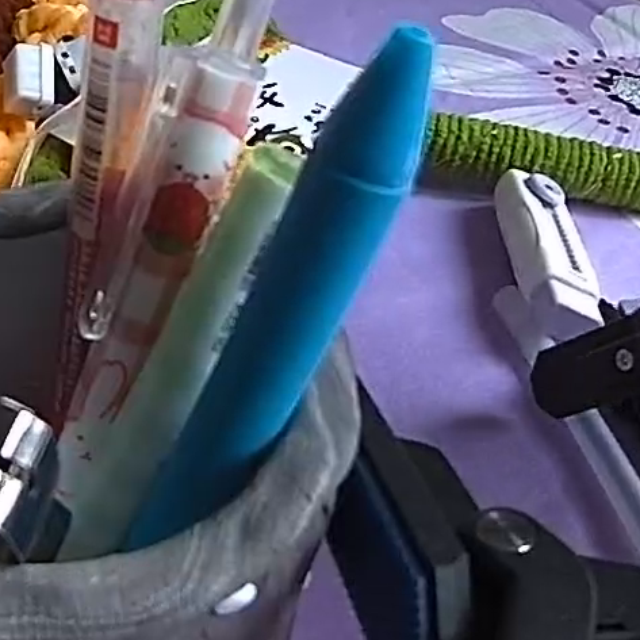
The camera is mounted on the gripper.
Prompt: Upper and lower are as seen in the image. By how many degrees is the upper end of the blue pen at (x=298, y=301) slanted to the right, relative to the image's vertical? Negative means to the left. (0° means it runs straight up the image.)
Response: 27

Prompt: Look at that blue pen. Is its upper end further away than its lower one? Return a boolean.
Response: False

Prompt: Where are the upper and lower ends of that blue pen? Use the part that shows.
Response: (x=423, y=29) and (x=151, y=562)

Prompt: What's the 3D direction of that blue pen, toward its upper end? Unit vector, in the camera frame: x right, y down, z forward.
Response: [0.43, -0.81, -0.39]

